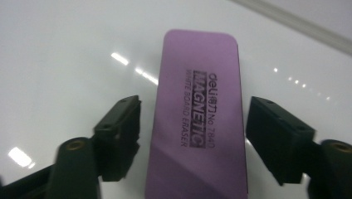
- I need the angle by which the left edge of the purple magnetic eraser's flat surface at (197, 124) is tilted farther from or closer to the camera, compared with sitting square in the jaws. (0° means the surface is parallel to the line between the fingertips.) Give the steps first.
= Normal (right, down, forward): x=0.02, y=-0.35, z=-0.94
Line between the fingertips: x=1.00, y=0.01, z=0.01
Result: 1 degree closer
